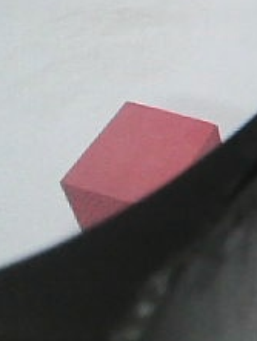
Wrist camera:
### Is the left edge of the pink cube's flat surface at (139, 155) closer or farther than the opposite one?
Farther

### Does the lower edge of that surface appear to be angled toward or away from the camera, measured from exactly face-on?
Toward the camera

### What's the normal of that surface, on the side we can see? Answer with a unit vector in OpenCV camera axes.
x=-0.23, y=-0.59, z=-0.77

